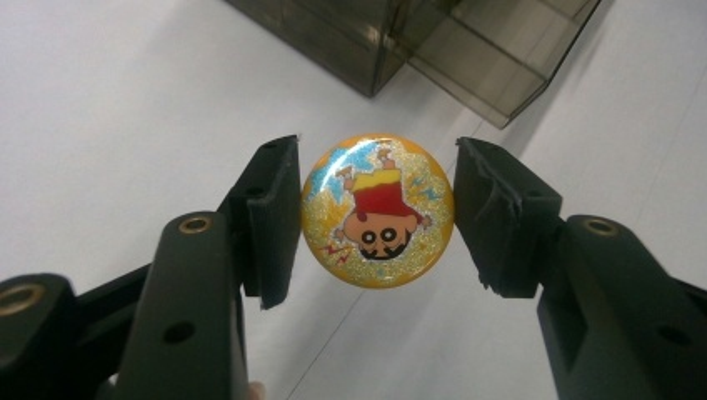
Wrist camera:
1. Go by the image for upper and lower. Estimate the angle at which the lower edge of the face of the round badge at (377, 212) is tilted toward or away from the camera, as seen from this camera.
0°.
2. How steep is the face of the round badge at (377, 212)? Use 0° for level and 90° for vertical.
18°.
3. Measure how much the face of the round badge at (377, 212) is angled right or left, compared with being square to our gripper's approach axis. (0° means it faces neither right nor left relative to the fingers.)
Right by 2°.
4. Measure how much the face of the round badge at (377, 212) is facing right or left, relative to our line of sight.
Right by 5°.
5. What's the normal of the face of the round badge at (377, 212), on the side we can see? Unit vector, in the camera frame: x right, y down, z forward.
[0.02, -0.03, -1.00]
